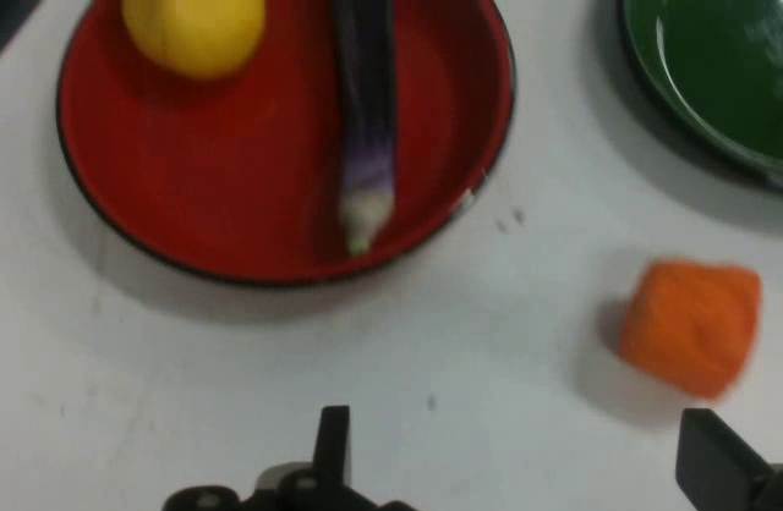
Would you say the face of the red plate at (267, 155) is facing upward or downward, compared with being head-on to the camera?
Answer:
Up.
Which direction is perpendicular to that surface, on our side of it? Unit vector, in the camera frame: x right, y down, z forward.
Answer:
x=-0.01, y=-0.43, z=-0.91
